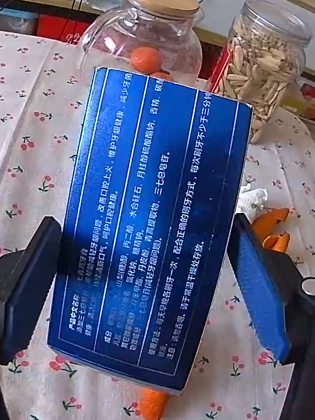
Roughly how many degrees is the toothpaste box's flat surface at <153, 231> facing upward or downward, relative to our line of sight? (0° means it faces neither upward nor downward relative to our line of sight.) 9° down.
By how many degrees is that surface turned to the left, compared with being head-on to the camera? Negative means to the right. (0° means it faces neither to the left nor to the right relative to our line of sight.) 4
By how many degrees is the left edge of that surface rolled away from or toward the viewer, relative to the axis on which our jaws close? 6° away.
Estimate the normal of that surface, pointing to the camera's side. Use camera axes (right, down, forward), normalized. (-0.06, 0.10, -0.99)
